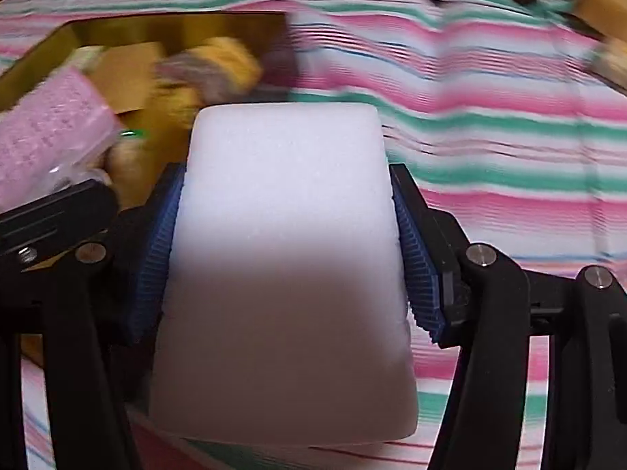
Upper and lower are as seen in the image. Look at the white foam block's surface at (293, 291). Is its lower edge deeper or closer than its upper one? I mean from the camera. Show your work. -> Normal (right, down, forward): x=0.00, y=-0.44, z=-0.90
Result: Closer
